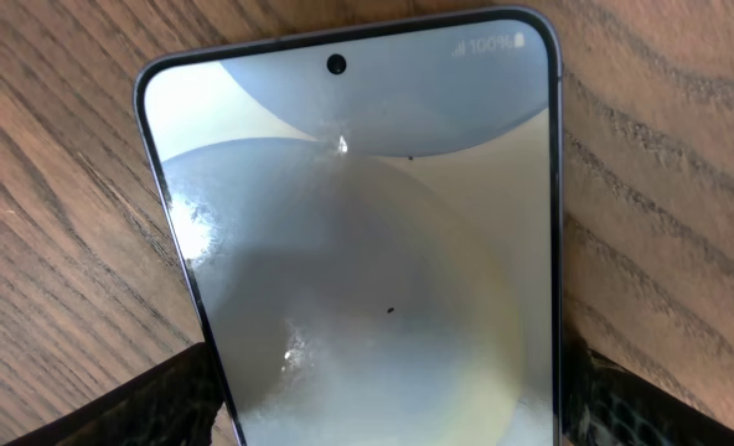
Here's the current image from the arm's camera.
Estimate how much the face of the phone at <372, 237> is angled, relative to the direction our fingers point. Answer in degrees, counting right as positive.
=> -2
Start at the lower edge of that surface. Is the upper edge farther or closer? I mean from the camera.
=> closer
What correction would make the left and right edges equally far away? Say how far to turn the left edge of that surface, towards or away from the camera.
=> turn it towards the camera by 6 degrees
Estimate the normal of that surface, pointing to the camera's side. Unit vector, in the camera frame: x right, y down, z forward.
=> [-0.11, 0.25, -0.96]
